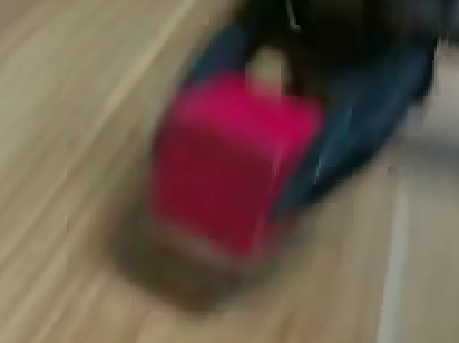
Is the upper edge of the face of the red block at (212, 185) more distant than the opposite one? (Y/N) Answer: N
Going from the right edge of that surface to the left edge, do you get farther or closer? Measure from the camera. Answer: farther
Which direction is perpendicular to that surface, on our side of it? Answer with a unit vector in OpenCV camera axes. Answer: x=-0.43, y=0.23, z=-0.87
